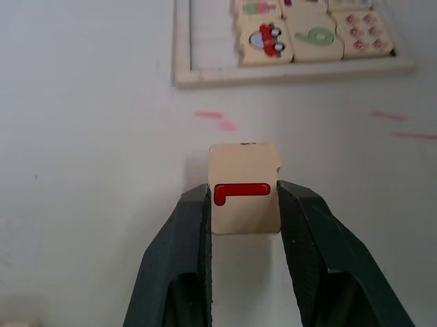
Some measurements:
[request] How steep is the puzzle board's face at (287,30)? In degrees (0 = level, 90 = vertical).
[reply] 0 deg.
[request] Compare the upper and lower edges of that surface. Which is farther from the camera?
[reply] Upper.
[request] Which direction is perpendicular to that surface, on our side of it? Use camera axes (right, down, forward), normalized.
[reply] x=-0.05, y=-0.43, z=-0.90
